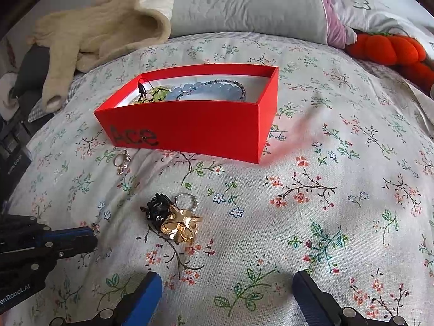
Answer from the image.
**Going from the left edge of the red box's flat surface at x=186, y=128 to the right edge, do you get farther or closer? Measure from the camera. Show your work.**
Normal (right, down, forward): [-0.36, 0.71, -0.61]
Result: Closer.

